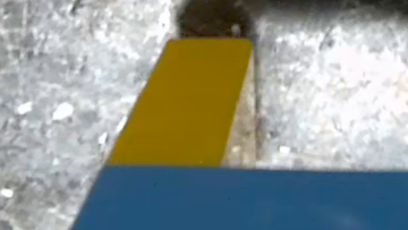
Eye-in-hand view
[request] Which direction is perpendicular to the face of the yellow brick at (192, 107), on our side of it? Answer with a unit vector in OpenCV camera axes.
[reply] [-0.04, -0.85, -0.53]
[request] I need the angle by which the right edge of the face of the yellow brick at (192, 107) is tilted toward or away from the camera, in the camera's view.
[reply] 5° toward the camera.
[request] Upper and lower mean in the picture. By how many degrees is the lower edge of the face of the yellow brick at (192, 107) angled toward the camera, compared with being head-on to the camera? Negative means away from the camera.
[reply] 59
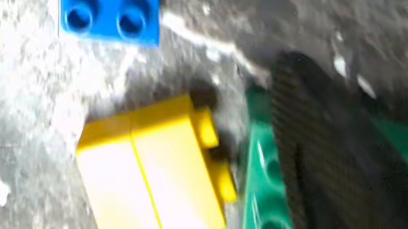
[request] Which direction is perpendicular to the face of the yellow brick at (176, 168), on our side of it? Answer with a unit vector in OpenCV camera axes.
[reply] [0.02, 0.46, -0.89]
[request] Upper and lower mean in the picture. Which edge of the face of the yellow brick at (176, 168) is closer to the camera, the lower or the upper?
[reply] The upper edge.
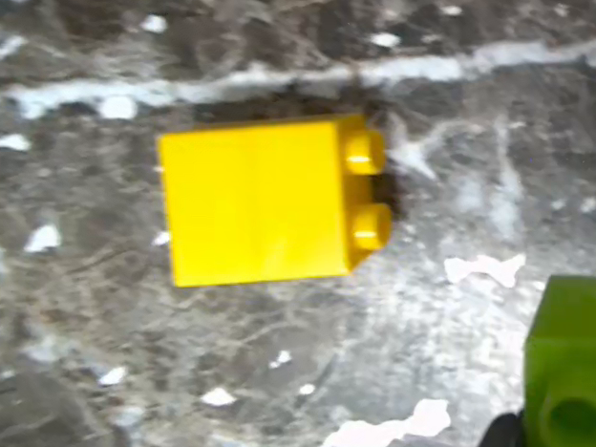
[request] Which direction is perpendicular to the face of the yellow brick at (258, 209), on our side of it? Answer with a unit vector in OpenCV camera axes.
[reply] [-0.46, 0.26, -0.85]
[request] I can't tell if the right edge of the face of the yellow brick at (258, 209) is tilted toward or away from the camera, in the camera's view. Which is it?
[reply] Toward the camera.
